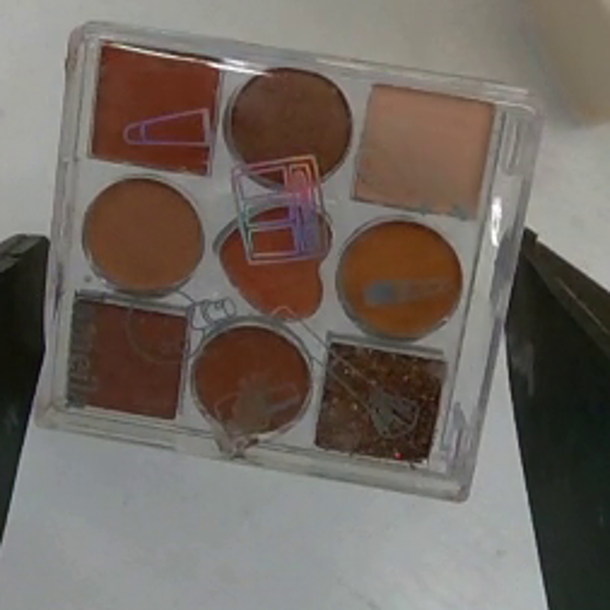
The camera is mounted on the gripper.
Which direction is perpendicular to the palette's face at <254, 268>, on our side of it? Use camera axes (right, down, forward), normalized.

x=0.10, y=0.26, z=-0.96

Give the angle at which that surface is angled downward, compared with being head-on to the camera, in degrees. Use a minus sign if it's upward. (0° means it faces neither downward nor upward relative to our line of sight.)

13

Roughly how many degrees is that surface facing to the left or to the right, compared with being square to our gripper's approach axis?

To the right by 9 deg.

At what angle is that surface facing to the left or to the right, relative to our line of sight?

To the right by 3 deg.

